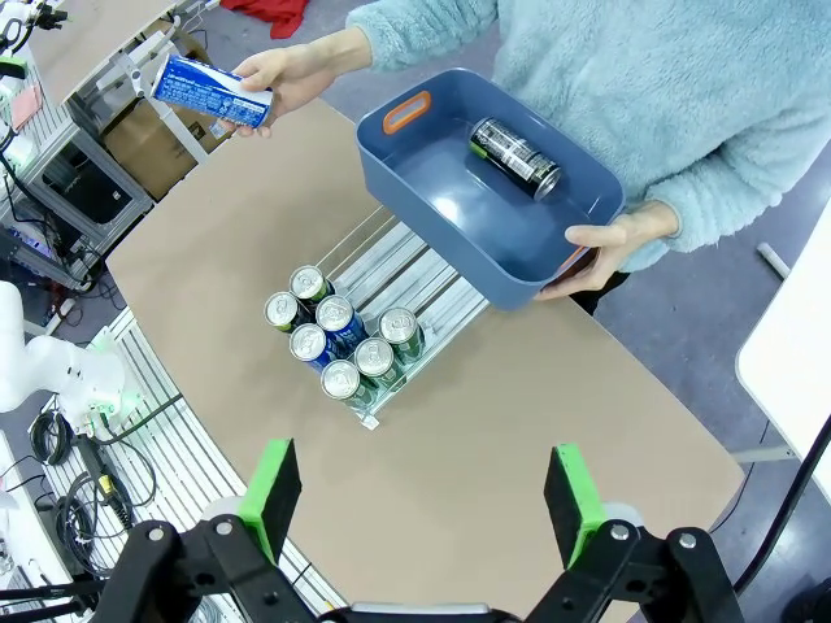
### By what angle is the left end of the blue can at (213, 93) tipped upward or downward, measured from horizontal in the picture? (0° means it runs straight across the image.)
21 degrees up

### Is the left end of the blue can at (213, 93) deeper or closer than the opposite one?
closer

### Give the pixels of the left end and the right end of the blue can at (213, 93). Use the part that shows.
(158, 73) and (267, 115)

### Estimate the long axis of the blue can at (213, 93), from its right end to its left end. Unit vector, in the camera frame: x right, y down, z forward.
[-0.72, -0.19, -0.67]

